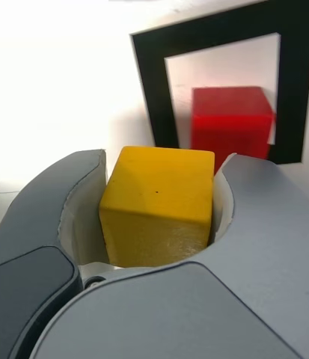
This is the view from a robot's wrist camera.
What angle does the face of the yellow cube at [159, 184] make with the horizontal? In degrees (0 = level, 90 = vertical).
80 deg
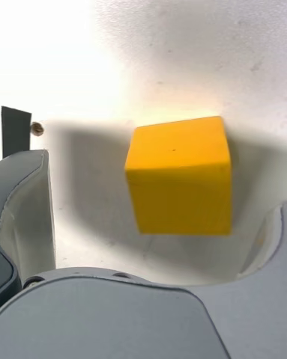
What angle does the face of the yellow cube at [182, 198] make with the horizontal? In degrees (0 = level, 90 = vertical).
0 deg
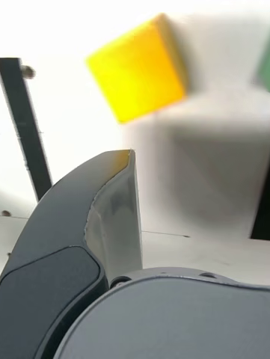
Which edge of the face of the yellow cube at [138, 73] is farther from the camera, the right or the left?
left
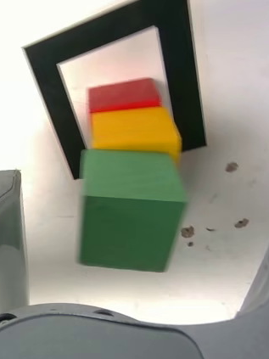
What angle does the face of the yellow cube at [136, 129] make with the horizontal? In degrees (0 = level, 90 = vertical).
88 deg
